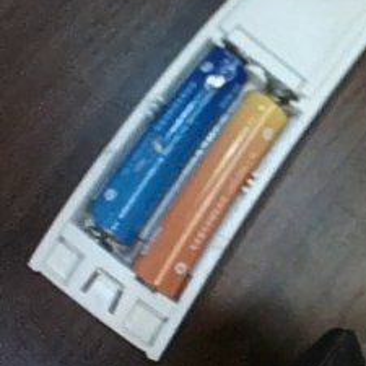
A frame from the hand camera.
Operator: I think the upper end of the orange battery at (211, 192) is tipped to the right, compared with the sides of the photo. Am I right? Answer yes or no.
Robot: Yes
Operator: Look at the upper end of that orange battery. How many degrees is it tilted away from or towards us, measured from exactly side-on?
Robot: Away by 1°
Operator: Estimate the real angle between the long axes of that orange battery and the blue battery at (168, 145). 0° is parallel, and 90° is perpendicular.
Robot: 4°
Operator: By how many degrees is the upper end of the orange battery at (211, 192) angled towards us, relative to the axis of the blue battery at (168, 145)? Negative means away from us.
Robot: 4
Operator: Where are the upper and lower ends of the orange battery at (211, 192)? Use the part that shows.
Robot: (274, 101) and (152, 288)
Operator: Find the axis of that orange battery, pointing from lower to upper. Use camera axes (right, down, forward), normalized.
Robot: x=0.58, y=-0.81, z=0.01
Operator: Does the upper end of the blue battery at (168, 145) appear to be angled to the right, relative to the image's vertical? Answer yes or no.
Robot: Yes
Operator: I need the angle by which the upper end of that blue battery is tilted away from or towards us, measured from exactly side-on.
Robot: Away by 6°
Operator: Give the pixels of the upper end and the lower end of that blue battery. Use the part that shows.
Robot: (237, 56) and (104, 238)
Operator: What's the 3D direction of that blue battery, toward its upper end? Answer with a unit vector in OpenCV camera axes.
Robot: x=0.59, y=-0.80, z=0.07
